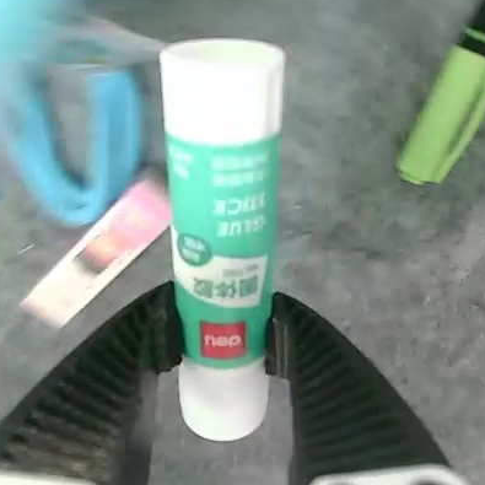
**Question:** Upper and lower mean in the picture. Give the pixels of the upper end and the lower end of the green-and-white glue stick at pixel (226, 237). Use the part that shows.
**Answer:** (229, 38) and (223, 441)

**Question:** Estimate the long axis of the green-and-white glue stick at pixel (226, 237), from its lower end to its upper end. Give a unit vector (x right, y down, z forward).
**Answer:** [0.03, -0.82, -0.57]

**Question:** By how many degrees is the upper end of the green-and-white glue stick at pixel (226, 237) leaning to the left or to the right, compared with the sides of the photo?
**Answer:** Right by 1°

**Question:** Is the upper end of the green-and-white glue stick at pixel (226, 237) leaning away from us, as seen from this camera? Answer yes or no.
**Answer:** No

